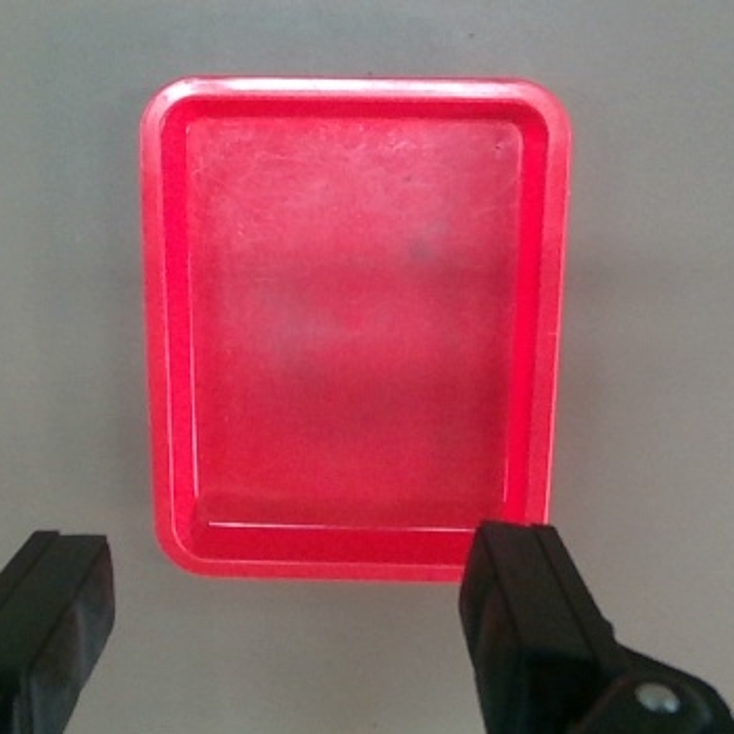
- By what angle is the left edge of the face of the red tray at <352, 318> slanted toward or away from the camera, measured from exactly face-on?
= 1 degree away
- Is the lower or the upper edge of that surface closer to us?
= upper
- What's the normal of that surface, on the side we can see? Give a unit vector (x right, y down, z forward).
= (0.00, 0.28, -0.96)
